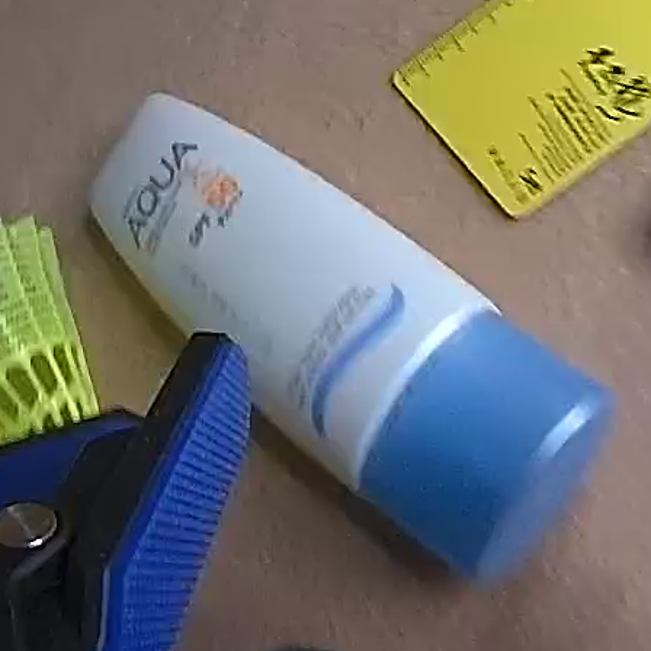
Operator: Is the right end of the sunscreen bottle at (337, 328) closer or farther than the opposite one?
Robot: closer
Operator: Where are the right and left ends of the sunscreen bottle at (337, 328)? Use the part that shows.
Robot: (563, 520) and (123, 122)
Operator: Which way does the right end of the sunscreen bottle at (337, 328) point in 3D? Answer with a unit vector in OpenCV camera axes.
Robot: [0.63, 0.58, -0.51]
